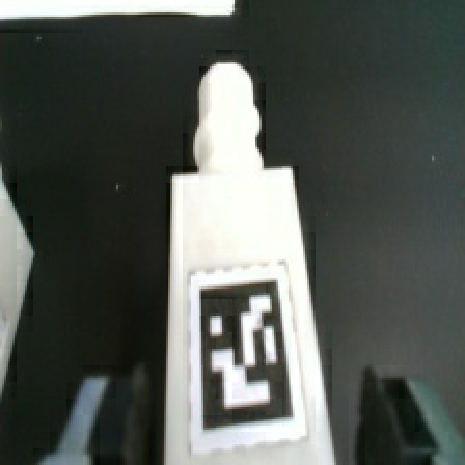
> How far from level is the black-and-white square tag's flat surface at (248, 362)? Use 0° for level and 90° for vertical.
1 degree.
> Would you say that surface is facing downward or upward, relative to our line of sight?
Up.
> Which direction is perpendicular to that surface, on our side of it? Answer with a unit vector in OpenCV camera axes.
[0.01, -0.60, -0.80]
